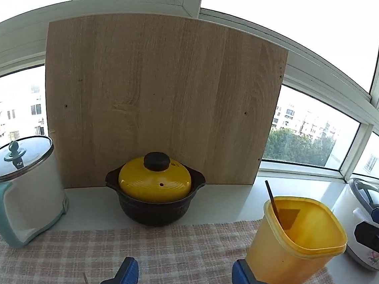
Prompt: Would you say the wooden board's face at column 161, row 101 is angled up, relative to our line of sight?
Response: no

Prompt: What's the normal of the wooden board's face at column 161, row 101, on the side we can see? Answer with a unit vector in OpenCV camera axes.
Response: (0.25, 0.34, -0.91)

